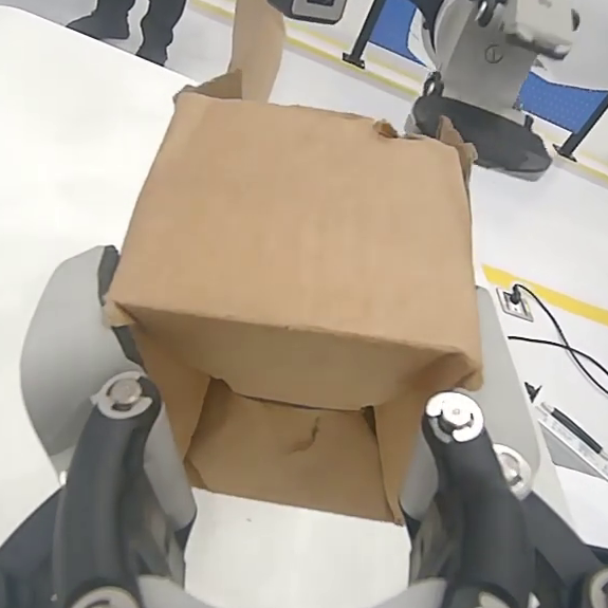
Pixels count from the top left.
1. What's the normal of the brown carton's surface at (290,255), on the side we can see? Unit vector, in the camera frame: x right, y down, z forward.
x=0.04, y=-0.48, z=-0.88
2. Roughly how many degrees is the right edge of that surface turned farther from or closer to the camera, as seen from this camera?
farther from the camera by 1 degree
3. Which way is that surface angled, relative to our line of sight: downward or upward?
upward
